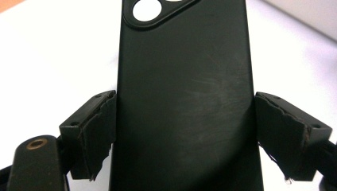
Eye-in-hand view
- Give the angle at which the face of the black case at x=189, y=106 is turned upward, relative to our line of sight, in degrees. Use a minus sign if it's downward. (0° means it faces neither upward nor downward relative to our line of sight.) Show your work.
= Normal (right, down, forward): [-0.05, -0.16, -0.99]
Result: 6
